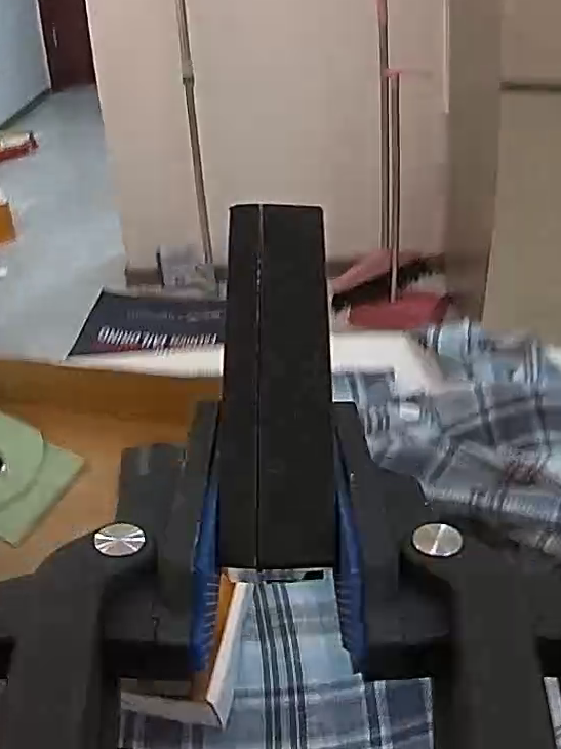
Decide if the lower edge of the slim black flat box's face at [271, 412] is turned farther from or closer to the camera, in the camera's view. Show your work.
Normal (right, down, forward): x=0.22, y=-0.33, z=-0.92
Result: closer
